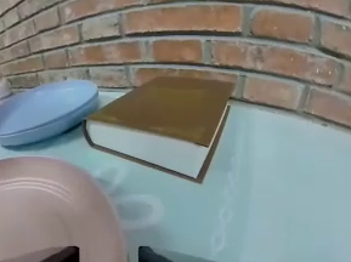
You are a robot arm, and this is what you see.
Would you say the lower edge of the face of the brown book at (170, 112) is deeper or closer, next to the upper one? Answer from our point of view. closer
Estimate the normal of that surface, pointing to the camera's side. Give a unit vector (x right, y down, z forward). x=0.07, y=-0.86, z=-0.51
